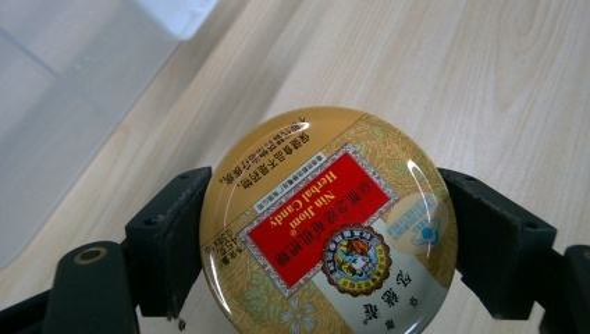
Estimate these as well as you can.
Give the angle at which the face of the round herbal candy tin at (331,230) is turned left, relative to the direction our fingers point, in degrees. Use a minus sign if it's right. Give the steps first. Normal (right, down, forward): x=-0.01, y=-0.19, z=-0.98
Fingers: x=0.00, y=-0.30, z=0.95
Result: 1
